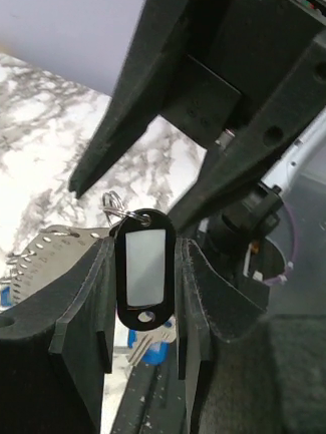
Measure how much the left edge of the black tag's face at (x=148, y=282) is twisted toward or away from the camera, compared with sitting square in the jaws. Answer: Toward the camera by 10°.
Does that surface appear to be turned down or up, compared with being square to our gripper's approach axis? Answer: Up.
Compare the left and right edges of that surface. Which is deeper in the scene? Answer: The right edge.
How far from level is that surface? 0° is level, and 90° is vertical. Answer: 49°.
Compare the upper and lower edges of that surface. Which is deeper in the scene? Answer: The lower edge.
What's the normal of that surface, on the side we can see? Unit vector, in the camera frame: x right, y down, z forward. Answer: [0.17, 0.17, -0.97]
